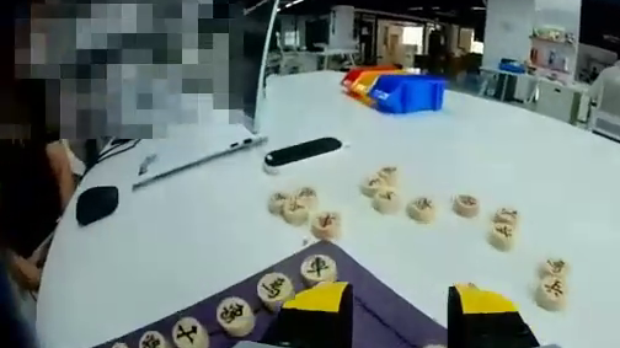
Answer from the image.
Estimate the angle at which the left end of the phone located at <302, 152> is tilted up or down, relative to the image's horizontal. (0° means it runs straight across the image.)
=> down by 17 deg
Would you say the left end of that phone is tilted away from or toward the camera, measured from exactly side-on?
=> toward
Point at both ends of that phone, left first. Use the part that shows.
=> <263, 164> and <341, 140>
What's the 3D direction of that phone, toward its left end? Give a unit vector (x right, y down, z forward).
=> (-0.89, 0.31, -0.34)
